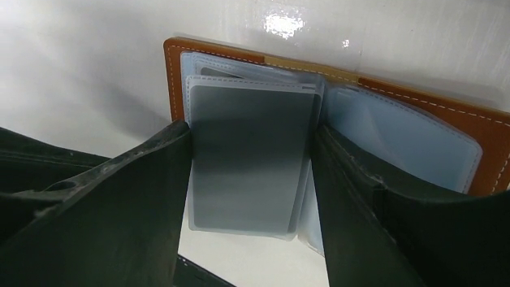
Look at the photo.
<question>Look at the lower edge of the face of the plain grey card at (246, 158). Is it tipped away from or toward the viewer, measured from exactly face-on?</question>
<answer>away from the viewer</answer>
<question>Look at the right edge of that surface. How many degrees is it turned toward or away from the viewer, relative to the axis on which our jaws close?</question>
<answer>3 deg toward the viewer</answer>
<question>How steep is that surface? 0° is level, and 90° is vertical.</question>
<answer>23 deg</answer>
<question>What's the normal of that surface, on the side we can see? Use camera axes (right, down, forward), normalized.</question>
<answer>[-0.06, 0.59, -0.81]</answer>
